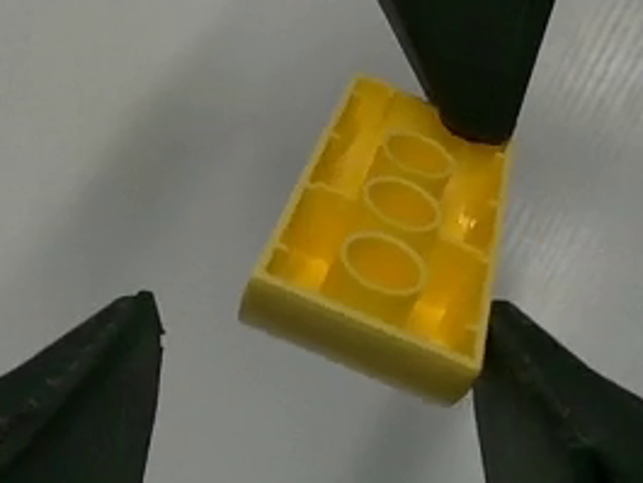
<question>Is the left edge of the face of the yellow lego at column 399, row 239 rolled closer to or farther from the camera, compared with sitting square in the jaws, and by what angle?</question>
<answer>10 deg closer</answer>
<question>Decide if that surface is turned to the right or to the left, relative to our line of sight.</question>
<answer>right</answer>
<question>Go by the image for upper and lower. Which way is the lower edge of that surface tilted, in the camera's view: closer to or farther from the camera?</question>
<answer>closer</answer>
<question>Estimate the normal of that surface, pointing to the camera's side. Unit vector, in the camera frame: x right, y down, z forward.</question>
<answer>(0.14, -0.71, -0.69)</answer>
